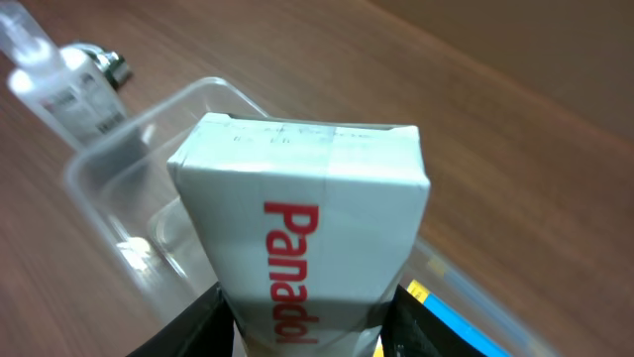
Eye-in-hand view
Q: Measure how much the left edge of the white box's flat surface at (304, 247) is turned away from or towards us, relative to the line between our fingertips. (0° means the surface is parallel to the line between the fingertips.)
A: 2° away from us
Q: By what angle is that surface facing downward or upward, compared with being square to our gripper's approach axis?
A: 10° downward
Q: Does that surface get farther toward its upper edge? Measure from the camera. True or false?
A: false
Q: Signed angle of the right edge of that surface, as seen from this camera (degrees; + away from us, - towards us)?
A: -5
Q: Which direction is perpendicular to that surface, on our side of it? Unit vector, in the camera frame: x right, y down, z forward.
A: [-0.03, 0.57, -0.82]
